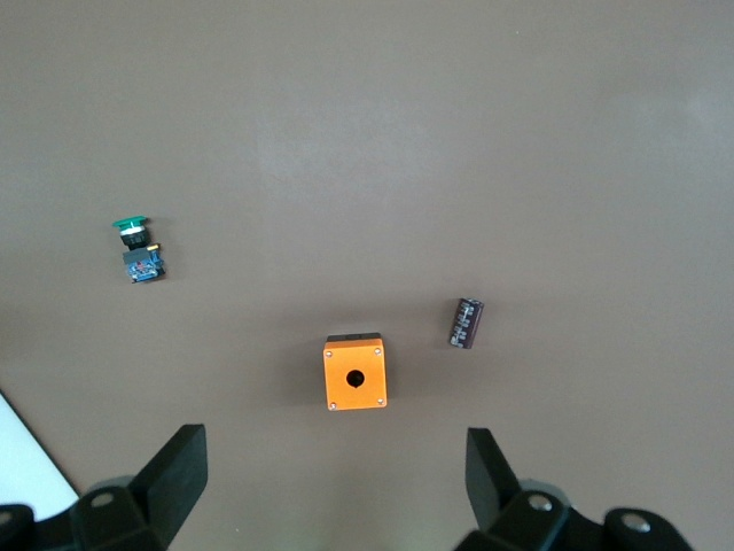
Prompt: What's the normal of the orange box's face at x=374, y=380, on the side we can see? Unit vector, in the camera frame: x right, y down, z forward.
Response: x=0.00, y=0.13, z=-0.99

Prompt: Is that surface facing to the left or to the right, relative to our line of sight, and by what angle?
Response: Right by 1 degree

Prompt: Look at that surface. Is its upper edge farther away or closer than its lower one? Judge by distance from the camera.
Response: Closer

